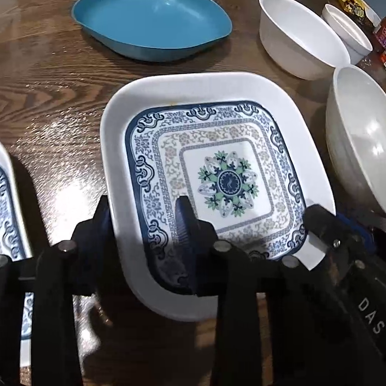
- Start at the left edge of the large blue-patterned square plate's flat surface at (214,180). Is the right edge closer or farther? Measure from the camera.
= Farther
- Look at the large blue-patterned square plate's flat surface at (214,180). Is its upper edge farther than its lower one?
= Yes
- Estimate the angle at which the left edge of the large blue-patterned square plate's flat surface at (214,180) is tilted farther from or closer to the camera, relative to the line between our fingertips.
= Closer to the camera by 5 degrees
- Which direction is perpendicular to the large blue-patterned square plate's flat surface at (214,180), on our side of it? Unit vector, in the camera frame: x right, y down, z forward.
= (0.28, -0.21, -0.94)
